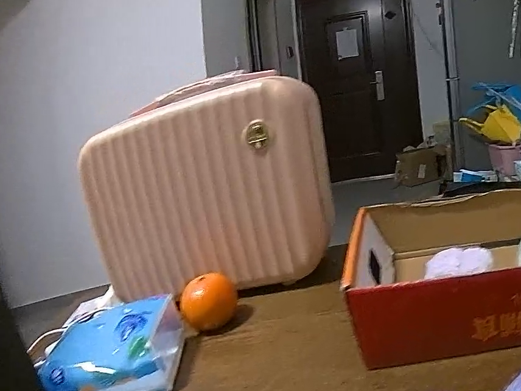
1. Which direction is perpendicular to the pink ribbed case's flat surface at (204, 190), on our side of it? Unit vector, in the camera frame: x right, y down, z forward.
[-0.27, 0.23, -0.94]
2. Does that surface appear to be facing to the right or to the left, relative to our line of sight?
Left
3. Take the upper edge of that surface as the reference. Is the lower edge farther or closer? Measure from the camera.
Farther
